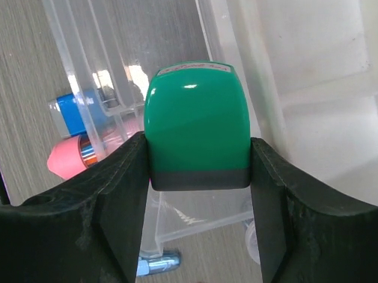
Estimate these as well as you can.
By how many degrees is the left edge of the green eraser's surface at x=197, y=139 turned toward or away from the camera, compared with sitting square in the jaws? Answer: 0 degrees
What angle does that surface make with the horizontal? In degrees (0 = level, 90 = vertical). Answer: 5 degrees
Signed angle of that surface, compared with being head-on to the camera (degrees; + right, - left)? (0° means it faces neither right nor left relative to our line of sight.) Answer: -2
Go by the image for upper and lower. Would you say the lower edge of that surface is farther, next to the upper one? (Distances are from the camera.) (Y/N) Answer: Y
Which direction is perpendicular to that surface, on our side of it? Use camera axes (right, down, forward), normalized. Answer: x=-0.05, y=0.32, z=-0.95
